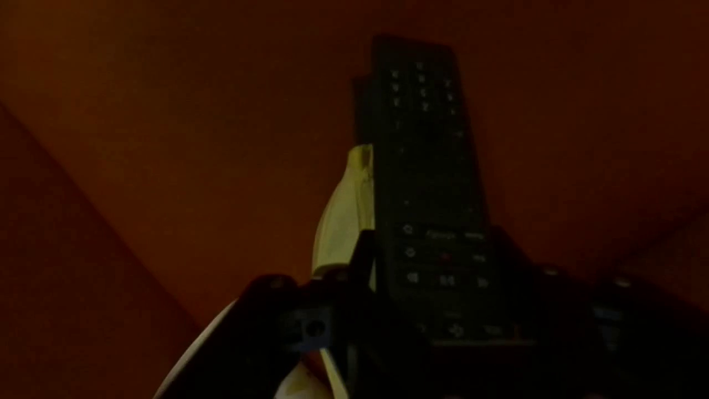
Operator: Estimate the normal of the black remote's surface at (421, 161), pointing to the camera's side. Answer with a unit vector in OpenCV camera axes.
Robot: [0.11, -0.47, -0.88]
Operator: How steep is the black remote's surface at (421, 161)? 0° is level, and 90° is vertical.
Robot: 44°
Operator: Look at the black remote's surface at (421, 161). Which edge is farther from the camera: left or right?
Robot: right
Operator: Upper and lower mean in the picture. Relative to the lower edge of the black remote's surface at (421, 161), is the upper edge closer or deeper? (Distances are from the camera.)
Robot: deeper
